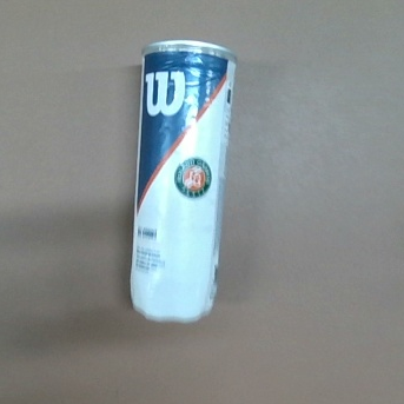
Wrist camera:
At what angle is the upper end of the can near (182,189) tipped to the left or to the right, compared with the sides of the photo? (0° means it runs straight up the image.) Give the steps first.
Ends: upper (191,40); lower (173,322)
Result: 4° to the right
